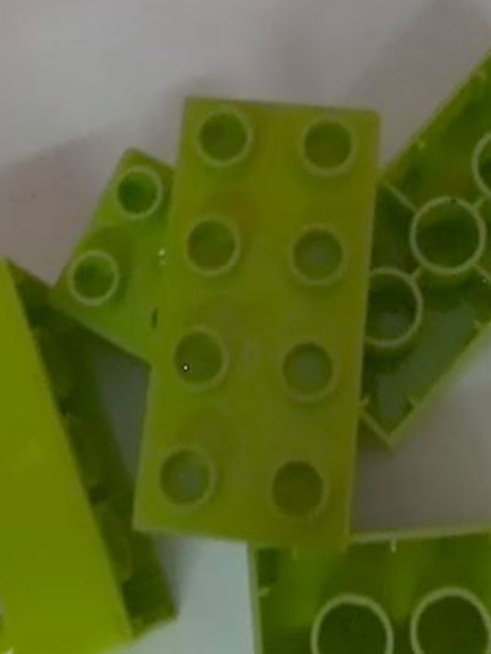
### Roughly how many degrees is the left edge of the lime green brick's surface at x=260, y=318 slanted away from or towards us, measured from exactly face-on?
4° away from us

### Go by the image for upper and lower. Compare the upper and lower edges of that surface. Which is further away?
the upper edge

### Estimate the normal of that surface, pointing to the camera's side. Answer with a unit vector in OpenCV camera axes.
x=-0.08, y=-0.20, z=-0.98

